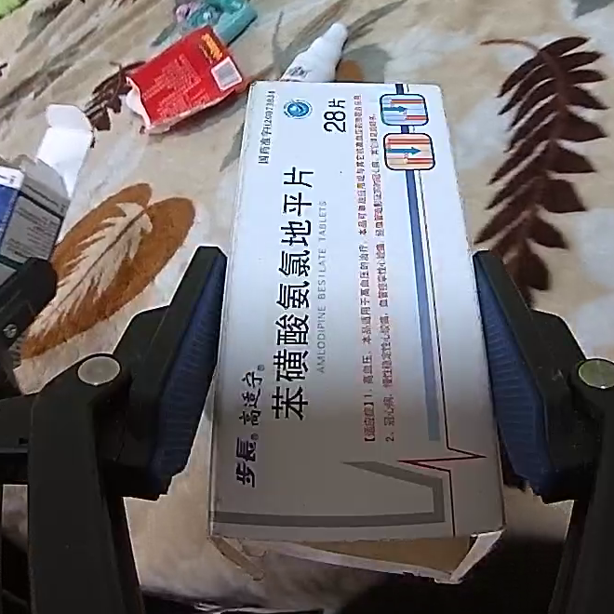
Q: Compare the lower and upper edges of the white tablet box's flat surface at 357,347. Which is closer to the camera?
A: the lower edge
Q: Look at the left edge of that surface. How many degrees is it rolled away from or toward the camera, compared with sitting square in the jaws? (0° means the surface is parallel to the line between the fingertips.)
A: 0 degrees
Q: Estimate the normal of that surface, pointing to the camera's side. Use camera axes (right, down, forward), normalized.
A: (-0.04, -0.40, -0.92)
